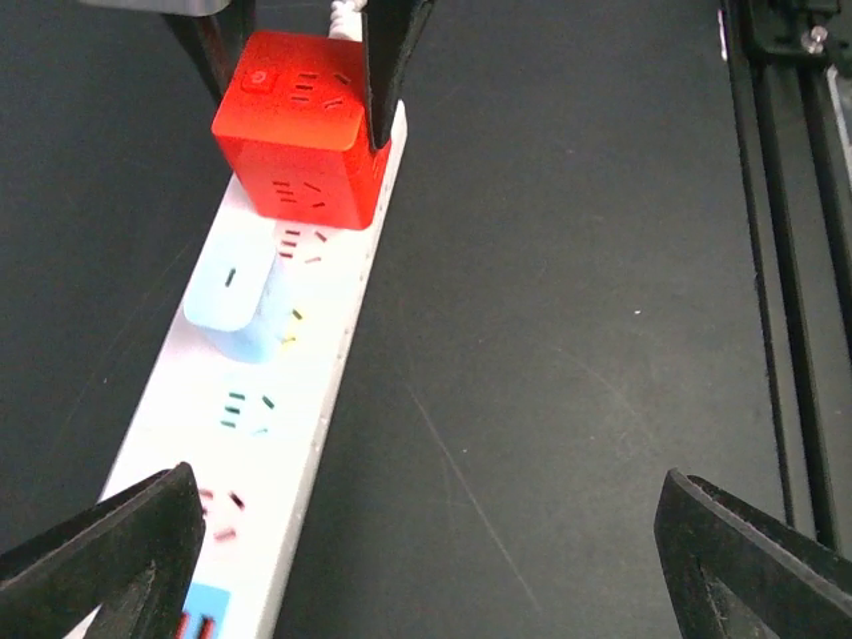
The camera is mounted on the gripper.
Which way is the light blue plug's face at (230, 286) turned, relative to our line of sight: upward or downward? up
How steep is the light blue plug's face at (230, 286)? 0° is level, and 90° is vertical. 2 degrees
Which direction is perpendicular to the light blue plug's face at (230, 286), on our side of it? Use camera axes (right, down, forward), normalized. (0.04, -0.38, -0.93)
